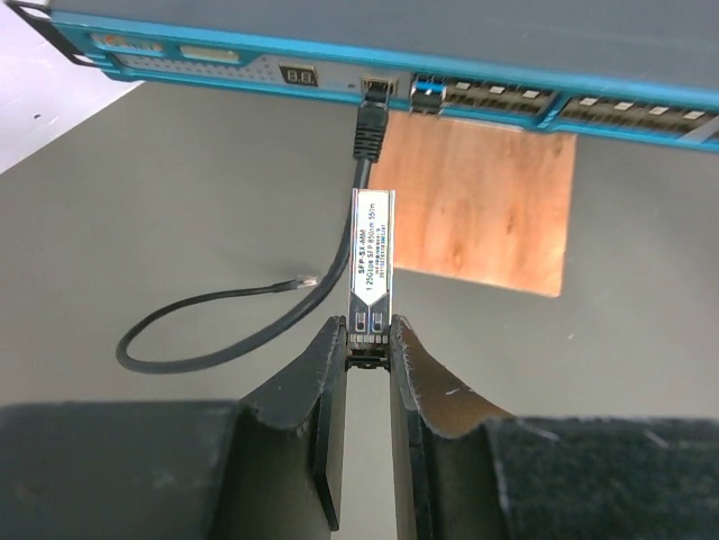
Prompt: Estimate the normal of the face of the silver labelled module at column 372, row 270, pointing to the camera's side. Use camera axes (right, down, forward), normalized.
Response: (-0.01, -0.13, -0.99)

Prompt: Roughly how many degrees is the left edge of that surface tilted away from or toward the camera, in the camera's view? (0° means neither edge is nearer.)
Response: 1° toward

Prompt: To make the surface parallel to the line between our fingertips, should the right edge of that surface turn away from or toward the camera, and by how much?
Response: Turn it 2° toward the camera

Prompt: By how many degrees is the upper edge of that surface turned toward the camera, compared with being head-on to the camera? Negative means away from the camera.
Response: -7

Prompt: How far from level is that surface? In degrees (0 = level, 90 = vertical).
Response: 3°

